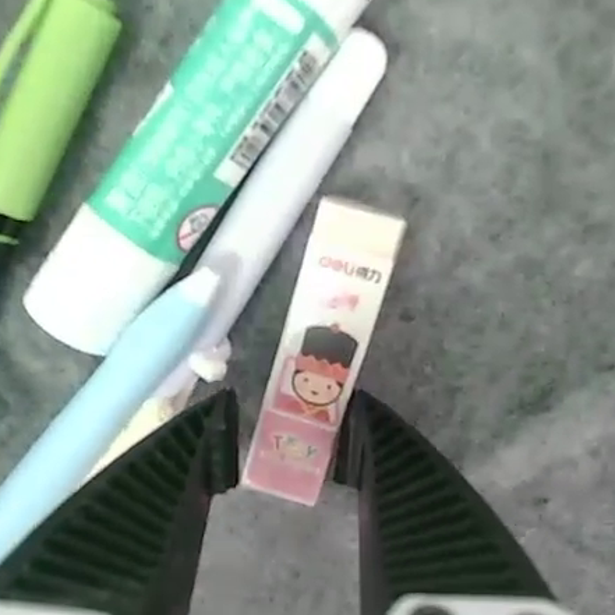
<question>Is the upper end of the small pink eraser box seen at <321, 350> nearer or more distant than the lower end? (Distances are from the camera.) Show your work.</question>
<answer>Ends: upper <365, 206>; lower <275, 496>
Axis, lower to upper (right, down, forward): (0.27, -0.92, -0.29)
Result: Nearer</answer>
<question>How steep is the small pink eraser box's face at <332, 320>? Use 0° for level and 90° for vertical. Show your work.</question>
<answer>Normal (right, down, forward): (-0.10, 0.30, -0.95)
Up: (0.05, 0.23, -0.97)
Result: 10°</answer>
